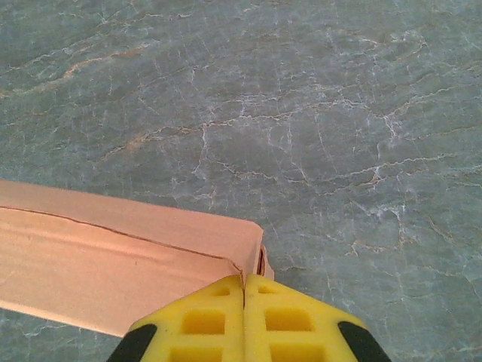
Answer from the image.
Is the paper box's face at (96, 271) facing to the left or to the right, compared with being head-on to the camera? left
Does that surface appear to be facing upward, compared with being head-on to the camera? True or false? false
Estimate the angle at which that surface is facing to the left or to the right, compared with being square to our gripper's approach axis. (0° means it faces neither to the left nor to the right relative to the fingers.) 11° left
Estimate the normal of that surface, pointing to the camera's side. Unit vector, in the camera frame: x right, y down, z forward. (-0.19, 0.09, -0.98)
